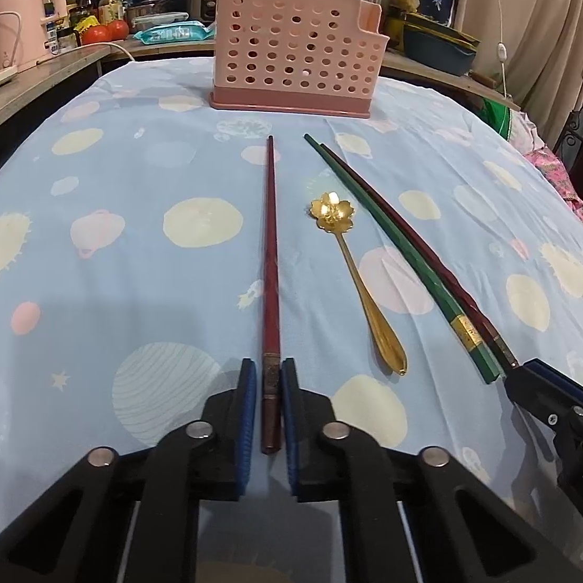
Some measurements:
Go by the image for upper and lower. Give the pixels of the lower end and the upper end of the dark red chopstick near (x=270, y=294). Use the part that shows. (x=271, y=453) and (x=270, y=135)
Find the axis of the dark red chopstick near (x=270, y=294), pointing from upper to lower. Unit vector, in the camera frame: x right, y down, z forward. (0.04, 0.78, -0.63)
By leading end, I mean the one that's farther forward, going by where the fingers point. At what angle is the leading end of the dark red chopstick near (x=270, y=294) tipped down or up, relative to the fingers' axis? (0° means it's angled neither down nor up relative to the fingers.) Up by 34 deg.
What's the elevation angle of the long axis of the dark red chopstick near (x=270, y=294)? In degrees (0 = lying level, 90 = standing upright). 2 deg.
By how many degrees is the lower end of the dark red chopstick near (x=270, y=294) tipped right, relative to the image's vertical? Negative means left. 0
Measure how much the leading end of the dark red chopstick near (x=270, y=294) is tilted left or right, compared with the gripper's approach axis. 0 deg.
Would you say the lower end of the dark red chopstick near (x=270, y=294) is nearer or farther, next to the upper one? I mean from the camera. Nearer.
